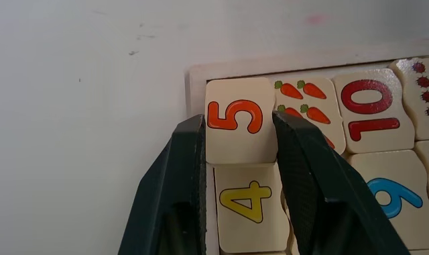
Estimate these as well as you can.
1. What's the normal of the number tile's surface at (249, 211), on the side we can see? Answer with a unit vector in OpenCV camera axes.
(-0.12, -0.14, -0.98)
